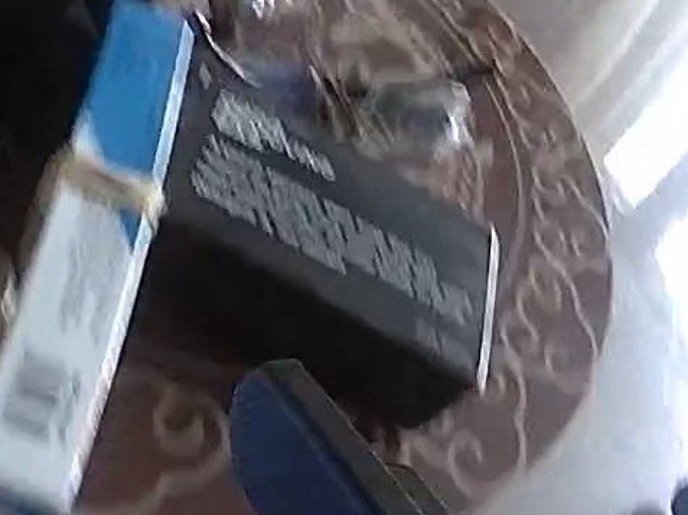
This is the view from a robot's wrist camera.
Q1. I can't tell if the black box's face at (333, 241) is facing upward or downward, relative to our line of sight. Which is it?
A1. up

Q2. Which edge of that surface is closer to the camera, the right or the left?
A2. left

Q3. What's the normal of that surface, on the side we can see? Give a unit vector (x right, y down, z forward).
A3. (0.50, -0.50, -0.70)

